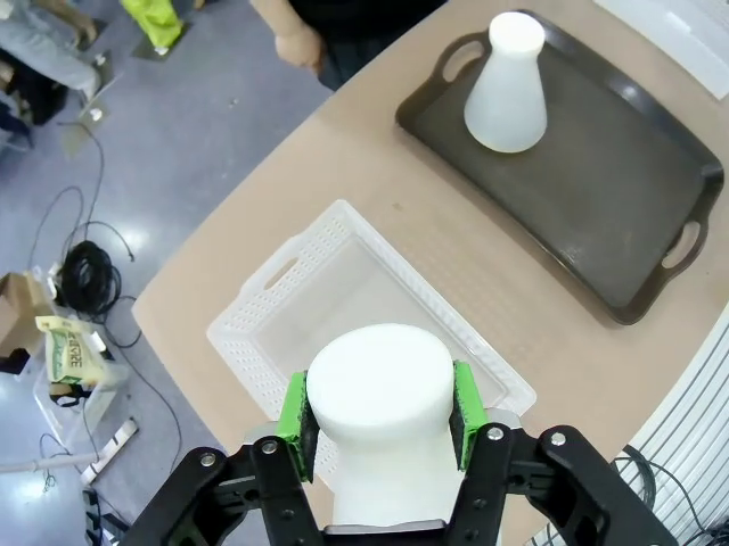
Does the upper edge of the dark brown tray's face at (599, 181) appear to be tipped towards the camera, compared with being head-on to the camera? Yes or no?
no
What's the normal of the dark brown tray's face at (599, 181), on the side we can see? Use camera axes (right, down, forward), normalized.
(-0.19, -0.18, -0.96)
